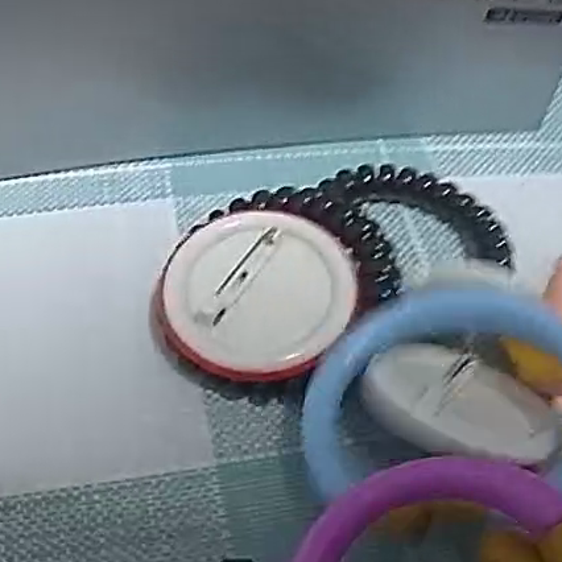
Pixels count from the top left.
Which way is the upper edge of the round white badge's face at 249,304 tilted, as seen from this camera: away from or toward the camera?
away from the camera

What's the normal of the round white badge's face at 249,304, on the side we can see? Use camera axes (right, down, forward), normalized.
[0.02, -0.59, -0.81]

